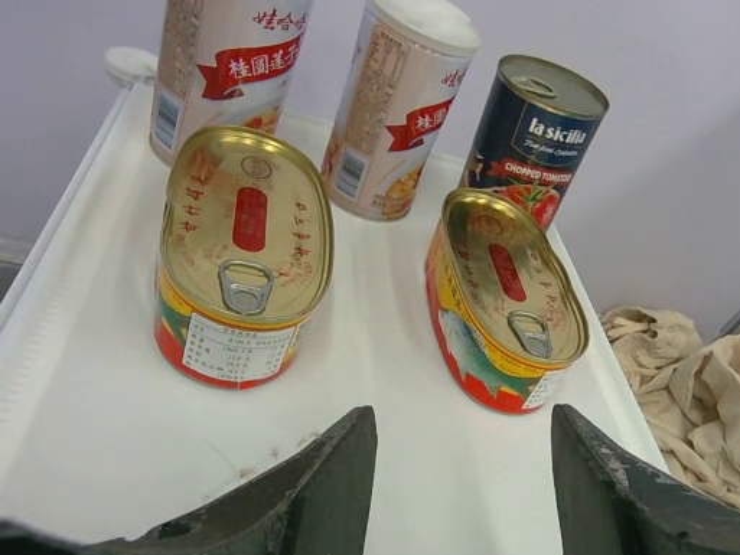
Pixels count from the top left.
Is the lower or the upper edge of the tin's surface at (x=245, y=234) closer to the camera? the lower edge
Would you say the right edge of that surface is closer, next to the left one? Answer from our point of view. no
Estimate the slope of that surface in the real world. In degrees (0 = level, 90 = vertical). 1 degree
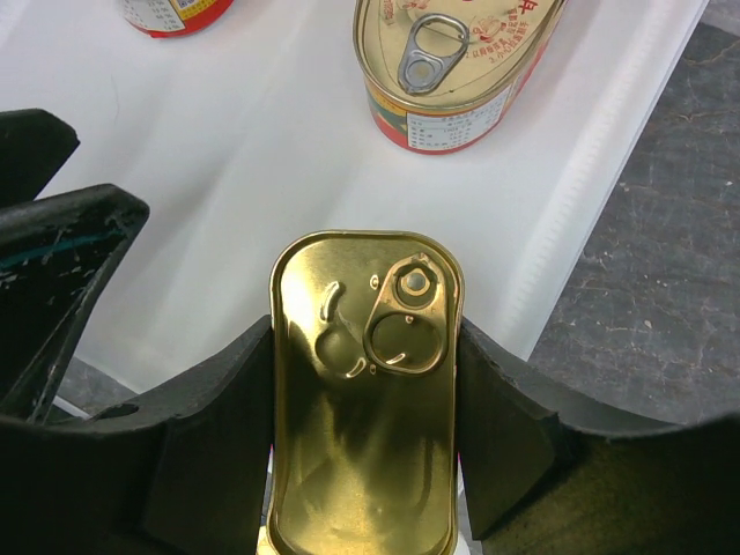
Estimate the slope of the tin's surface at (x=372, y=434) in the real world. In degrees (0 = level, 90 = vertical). 9 degrees
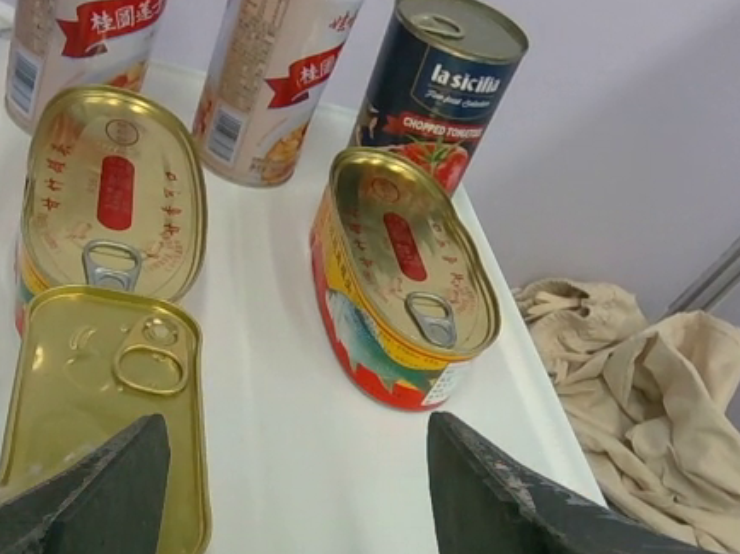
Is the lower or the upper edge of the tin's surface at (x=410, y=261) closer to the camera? the lower edge
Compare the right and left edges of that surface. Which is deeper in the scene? the right edge
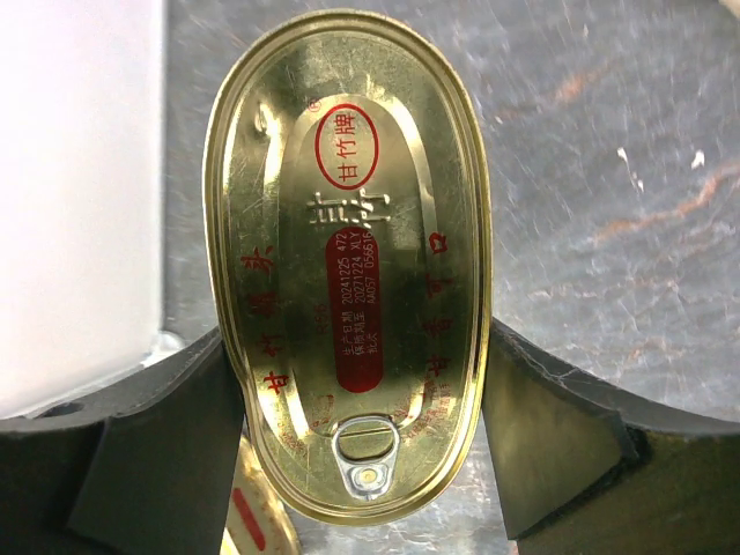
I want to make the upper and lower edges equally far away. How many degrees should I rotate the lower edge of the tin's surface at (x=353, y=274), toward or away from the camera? turn it 10 degrees toward the camera
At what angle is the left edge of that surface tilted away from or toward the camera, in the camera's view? 4 degrees toward the camera
